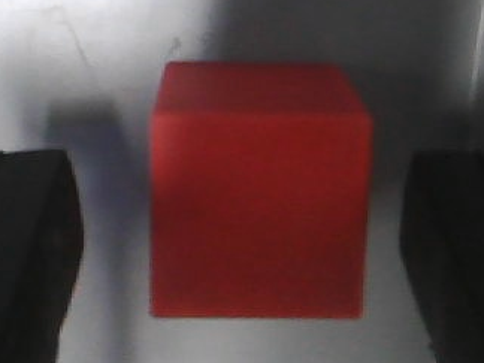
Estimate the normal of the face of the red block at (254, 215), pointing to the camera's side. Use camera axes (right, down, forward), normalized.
[-0.01, 0.33, -0.94]
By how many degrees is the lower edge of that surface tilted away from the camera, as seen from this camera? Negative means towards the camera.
22
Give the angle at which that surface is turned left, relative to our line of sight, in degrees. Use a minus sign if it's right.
-1
